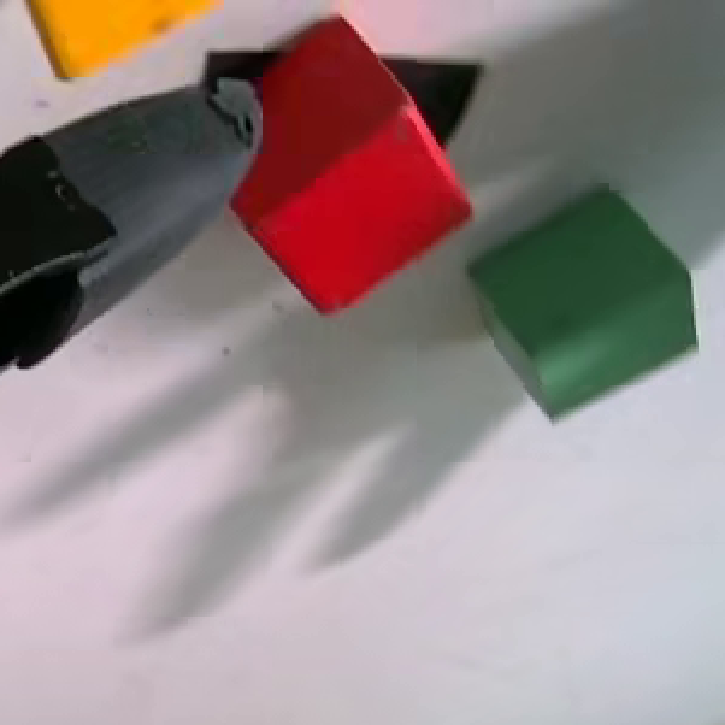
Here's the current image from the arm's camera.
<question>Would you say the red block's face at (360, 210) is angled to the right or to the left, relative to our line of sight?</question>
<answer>right</answer>
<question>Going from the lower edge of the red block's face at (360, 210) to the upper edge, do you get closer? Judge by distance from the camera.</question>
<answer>yes</answer>
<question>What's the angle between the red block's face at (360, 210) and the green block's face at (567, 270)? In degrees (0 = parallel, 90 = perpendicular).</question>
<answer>88°</answer>
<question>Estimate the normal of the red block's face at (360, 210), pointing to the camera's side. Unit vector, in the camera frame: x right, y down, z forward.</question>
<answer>[0.39, 0.67, -0.63]</answer>
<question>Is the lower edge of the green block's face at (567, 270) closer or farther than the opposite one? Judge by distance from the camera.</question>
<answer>closer</answer>
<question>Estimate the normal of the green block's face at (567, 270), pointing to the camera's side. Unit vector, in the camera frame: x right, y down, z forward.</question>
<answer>[-0.34, -0.50, -0.80]</answer>
